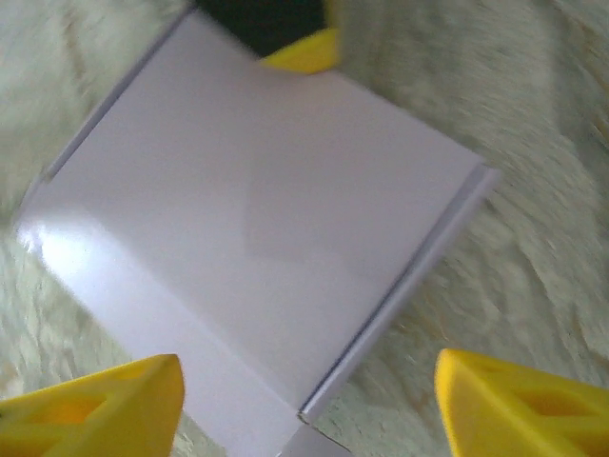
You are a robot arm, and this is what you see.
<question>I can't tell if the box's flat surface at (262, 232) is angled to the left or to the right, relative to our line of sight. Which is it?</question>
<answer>To the left</answer>
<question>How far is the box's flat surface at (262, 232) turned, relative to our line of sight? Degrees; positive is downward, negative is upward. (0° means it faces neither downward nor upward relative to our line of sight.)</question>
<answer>-10</answer>
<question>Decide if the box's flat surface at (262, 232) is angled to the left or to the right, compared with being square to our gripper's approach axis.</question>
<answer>To the left</answer>
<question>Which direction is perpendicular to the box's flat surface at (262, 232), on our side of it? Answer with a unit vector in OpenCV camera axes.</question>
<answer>[-0.19, -0.17, -0.97]</answer>
